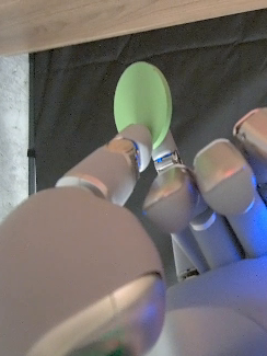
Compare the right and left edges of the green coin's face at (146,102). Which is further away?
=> The left edge
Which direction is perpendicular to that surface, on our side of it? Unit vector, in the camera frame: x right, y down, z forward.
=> (-0.65, 0.02, -0.76)
